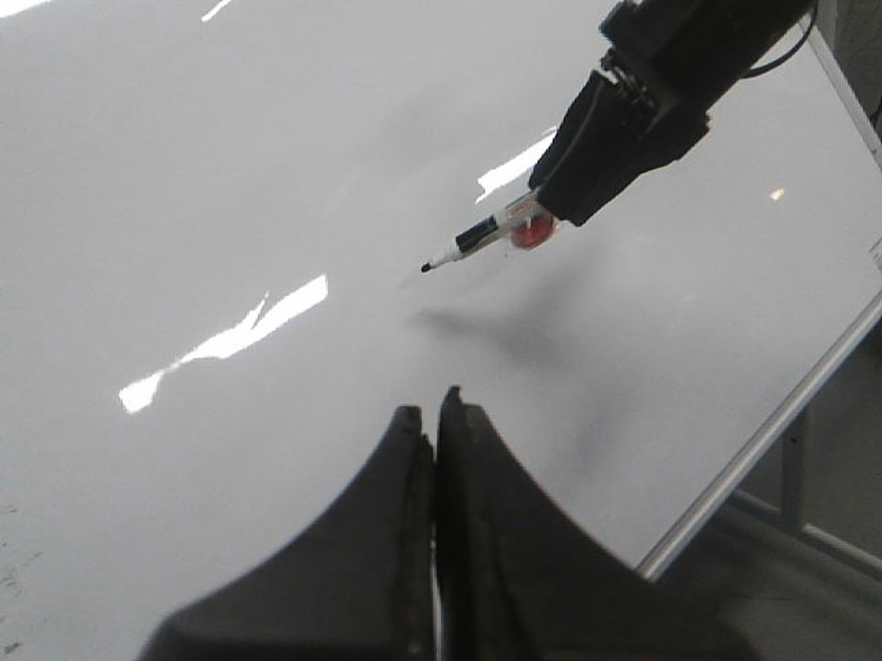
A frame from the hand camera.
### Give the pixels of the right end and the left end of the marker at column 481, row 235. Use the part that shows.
column 542, row 198 and column 421, row 271

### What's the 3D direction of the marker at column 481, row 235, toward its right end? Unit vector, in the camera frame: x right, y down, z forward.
(0.80, -0.44, -0.40)

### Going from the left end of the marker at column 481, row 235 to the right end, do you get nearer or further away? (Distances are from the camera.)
Nearer.

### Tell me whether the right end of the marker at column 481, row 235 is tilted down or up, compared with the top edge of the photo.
Up.

